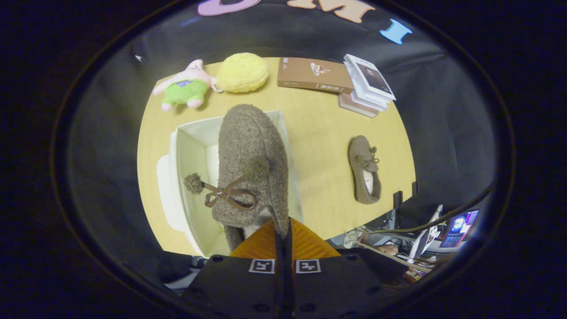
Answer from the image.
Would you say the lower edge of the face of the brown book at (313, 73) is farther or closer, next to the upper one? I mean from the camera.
Closer

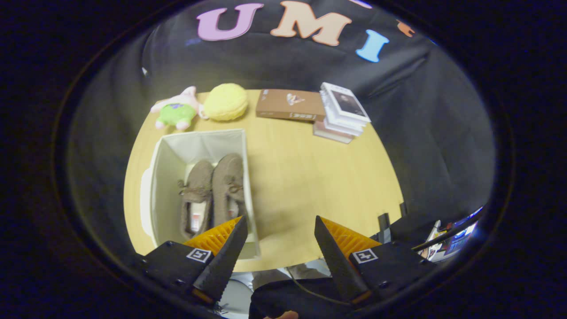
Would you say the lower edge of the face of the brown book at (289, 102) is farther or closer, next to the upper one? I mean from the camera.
Closer

